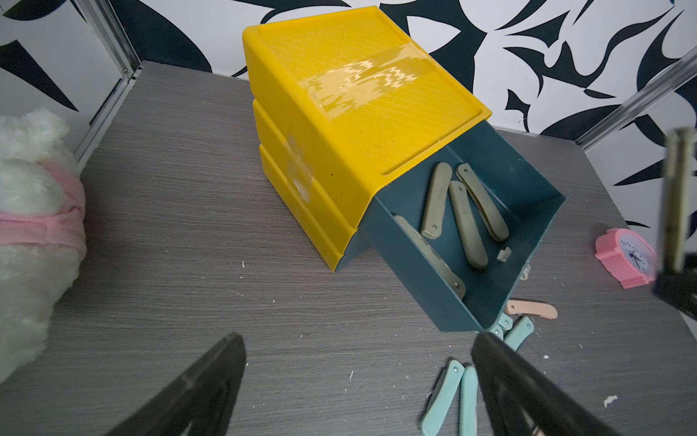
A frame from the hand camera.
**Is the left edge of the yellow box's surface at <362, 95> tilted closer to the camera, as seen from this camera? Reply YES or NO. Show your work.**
Normal (right, down, forward): (0.19, -0.42, -0.89)
Result: YES

